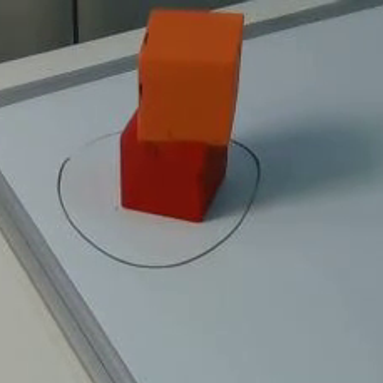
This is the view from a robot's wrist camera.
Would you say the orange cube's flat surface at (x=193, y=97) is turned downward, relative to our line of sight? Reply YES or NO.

YES

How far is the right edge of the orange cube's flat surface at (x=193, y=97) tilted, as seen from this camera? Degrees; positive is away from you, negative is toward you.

-11

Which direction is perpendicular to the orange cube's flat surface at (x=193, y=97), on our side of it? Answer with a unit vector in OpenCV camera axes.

(-0.17, 0.56, -0.81)

